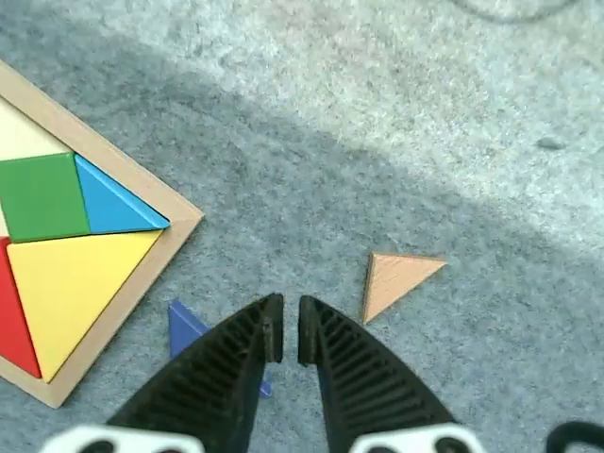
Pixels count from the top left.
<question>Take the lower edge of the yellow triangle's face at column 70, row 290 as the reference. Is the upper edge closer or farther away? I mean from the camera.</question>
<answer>closer</answer>
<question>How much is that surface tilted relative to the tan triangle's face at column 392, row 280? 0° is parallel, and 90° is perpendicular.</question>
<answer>1°</answer>
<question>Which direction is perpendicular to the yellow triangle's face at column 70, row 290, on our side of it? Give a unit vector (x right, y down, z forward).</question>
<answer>[0.01, 0.21, -0.98]</answer>
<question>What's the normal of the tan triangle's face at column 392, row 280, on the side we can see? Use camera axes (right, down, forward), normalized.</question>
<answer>[0.03, 0.23, -0.97]</answer>
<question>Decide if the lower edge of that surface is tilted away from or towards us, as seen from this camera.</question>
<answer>away from us</answer>
